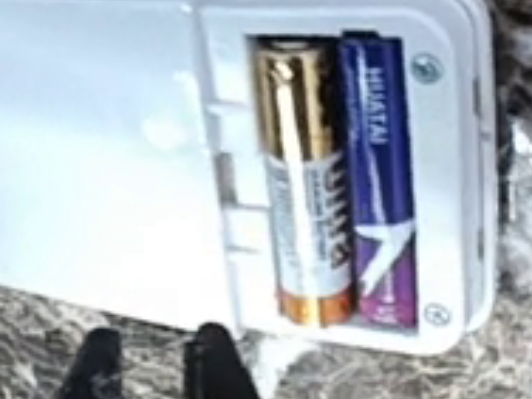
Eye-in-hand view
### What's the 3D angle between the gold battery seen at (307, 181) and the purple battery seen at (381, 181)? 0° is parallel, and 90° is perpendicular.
1°.

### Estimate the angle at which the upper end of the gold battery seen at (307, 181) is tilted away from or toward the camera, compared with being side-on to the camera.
27° toward.

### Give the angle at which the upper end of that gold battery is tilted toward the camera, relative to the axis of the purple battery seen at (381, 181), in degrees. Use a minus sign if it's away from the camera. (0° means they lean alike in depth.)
0

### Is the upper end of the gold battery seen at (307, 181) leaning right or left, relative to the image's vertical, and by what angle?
6° left.

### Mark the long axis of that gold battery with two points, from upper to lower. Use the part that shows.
(291, 37) and (321, 325)

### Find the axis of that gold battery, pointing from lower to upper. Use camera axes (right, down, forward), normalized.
[-0.11, -0.88, -0.45]

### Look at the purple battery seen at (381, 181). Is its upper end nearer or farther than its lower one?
Nearer.

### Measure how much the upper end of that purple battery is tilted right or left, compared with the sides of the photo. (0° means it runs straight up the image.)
4° left.

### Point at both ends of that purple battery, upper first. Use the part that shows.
(369, 33) and (389, 329)

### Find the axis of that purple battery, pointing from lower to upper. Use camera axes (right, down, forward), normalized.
[-0.10, -0.89, -0.45]

